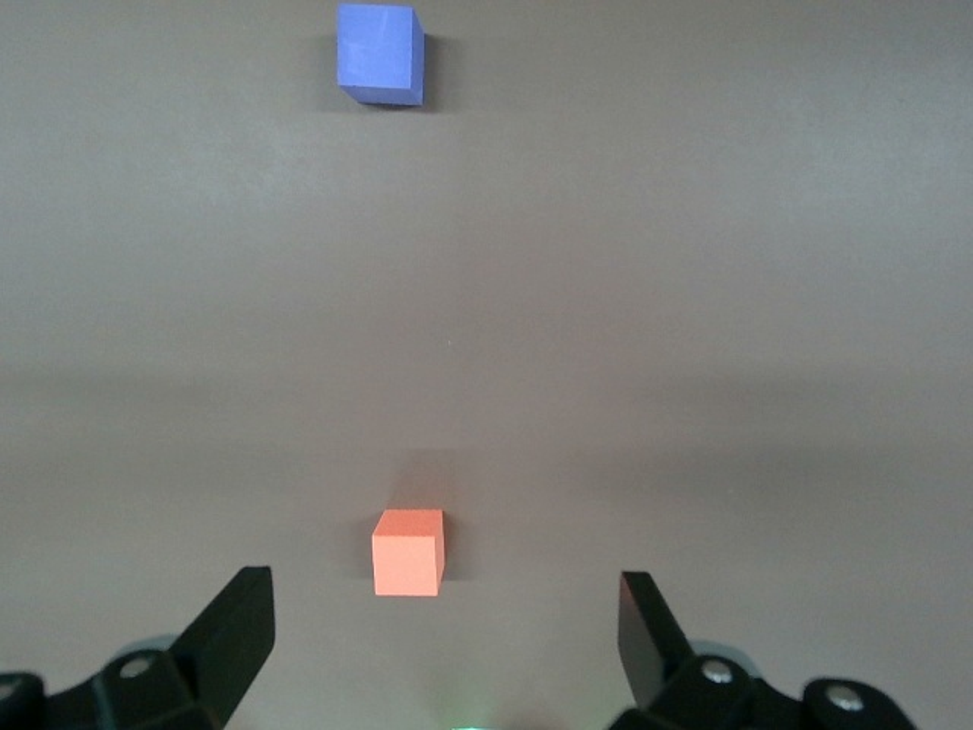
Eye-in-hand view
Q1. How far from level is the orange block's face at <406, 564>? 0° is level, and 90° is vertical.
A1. 2°

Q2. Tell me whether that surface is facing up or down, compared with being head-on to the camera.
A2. Down

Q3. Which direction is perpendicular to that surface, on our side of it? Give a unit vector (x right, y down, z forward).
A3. (-0.03, 0.19, -0.98)

